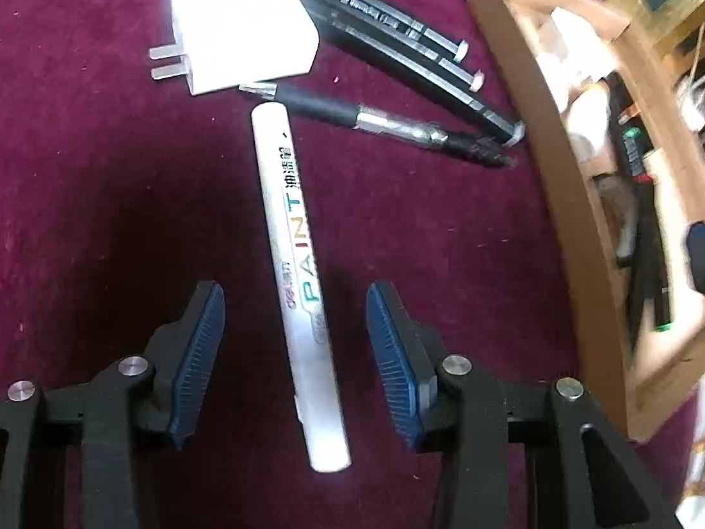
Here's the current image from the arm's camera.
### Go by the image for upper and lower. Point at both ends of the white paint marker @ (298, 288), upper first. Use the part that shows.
(269, 102) and (328, 472)

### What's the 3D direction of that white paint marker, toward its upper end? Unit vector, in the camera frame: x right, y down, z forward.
[-0.19, -0.97, 0.13]

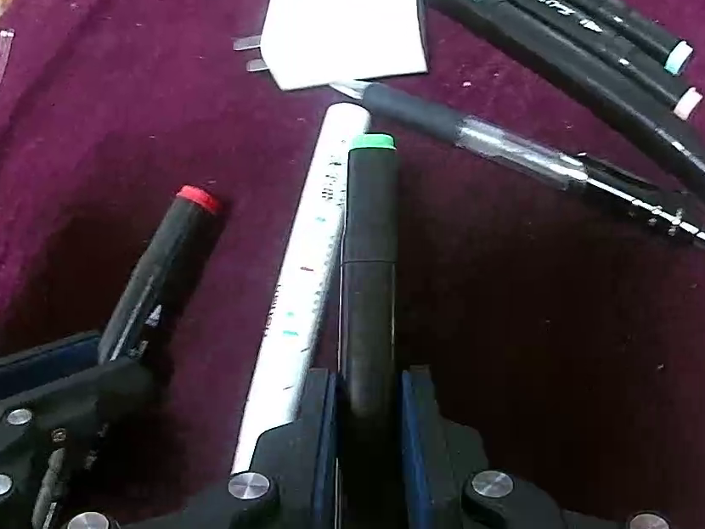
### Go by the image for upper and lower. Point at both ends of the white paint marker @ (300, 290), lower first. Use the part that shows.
(254, 477) and (351, 103)

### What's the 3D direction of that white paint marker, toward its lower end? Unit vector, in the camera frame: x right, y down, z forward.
[-0.23, 0.94, -0.25]

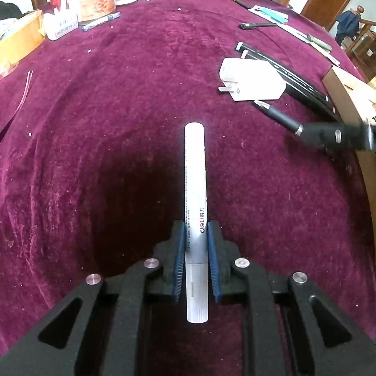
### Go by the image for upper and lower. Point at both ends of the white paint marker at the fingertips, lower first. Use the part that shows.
(196, 323) and (194, 122)

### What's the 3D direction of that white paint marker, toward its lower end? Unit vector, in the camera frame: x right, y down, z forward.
[0.00, 0.95, -0.32]

